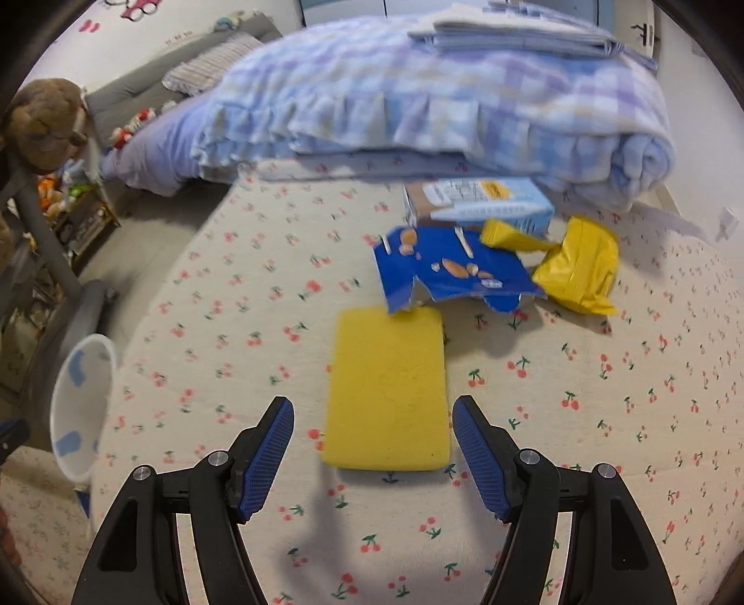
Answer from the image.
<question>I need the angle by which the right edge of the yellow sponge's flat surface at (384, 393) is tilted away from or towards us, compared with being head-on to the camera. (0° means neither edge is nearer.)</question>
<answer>towards by 4°</answer>
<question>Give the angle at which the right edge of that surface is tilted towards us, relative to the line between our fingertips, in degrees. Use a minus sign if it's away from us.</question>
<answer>7</answer>
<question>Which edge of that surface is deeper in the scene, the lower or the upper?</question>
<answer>upper</answer>
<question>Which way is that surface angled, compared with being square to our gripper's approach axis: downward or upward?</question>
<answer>up</answer>
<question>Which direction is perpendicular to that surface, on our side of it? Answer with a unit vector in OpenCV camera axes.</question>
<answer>x=-0.12, y=-0.55, z=-0.83</answer>
